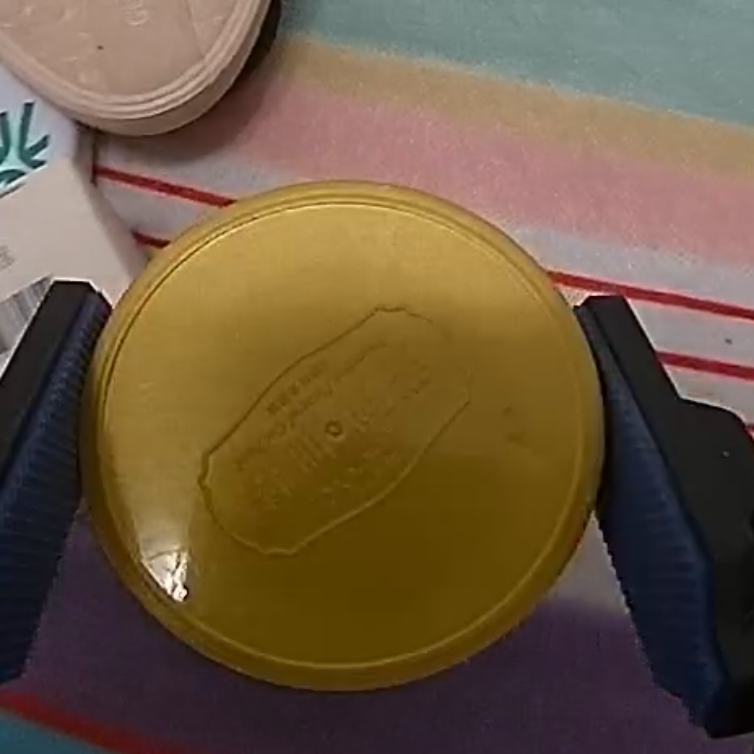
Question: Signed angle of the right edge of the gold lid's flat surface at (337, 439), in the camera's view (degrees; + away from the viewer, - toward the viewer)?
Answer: -5

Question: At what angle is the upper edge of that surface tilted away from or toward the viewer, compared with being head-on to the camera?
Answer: away from the viewer by 2°

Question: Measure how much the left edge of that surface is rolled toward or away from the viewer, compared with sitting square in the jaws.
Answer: away from the viewer by 6°

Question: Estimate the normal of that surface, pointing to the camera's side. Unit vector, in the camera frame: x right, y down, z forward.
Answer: x=-0.04, y=-0.10, z=-0.99

